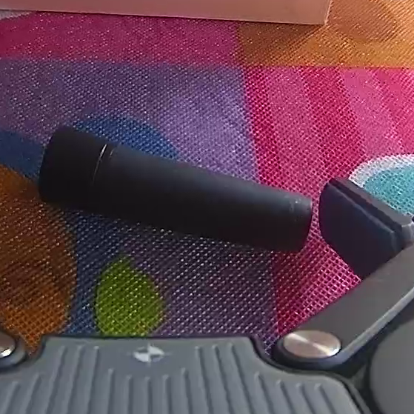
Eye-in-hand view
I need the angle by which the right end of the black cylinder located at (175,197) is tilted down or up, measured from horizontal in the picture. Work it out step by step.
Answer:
Ends: right (309,228); left (42,161)
Result: 14 degrees down
